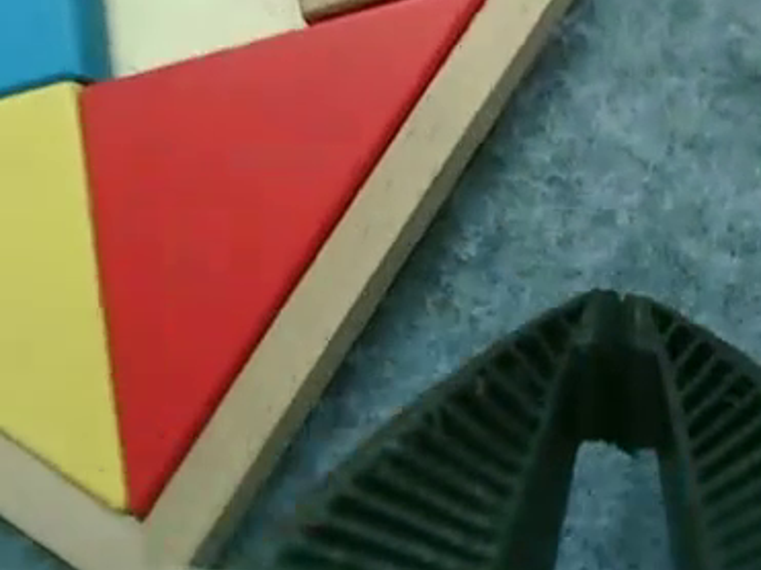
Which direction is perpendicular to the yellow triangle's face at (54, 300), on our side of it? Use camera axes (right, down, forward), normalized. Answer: (-0.36, -0.12, -0.92)
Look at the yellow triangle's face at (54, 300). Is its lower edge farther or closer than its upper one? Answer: closer
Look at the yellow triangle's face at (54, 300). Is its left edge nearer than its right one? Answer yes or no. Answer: no
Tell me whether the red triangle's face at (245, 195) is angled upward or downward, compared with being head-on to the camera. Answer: up
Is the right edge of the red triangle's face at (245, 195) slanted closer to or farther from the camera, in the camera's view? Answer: closer
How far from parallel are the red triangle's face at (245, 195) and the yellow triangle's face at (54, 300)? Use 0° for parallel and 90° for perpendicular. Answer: 1 degree
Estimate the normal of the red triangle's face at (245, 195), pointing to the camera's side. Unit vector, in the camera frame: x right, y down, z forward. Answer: (-0.34, -0.12, -0.93)
